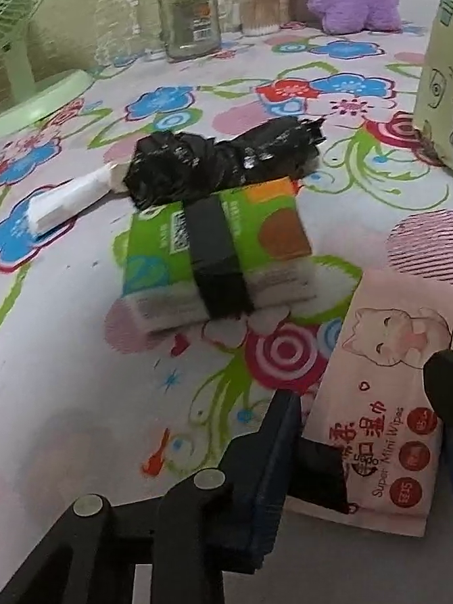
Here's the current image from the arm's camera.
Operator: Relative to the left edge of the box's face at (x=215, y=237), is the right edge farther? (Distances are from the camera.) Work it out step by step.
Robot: Normal (right, down, forward): x=-0.22, y=-0.61, z=-0.76
Result: No.
